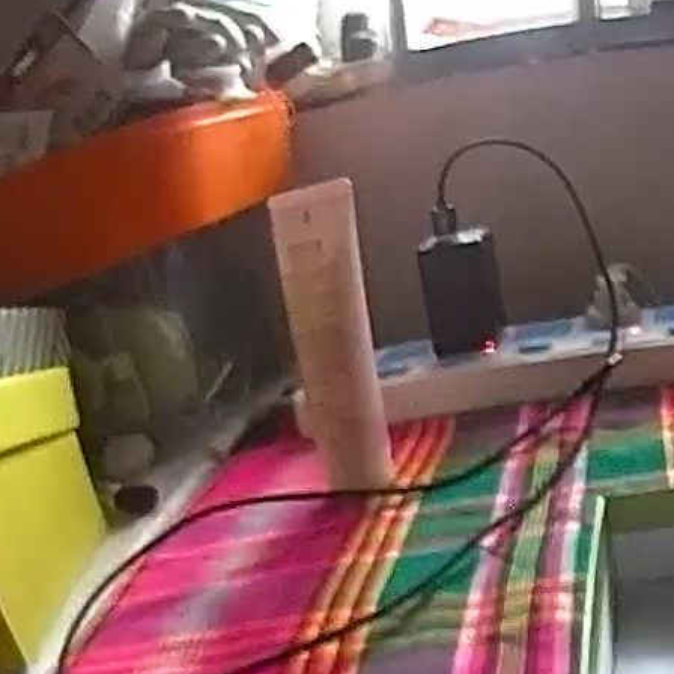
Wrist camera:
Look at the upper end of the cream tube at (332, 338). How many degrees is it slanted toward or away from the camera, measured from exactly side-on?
6 deg toward.

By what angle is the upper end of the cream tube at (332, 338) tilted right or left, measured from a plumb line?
1 deg right.

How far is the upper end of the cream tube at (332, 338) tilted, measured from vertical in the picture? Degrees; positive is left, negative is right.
11

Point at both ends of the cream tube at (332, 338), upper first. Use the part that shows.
(305, 185) and (367, 491)

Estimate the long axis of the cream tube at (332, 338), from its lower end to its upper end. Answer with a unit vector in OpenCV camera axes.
x=-0.24, y=-0.97, z=-0.10

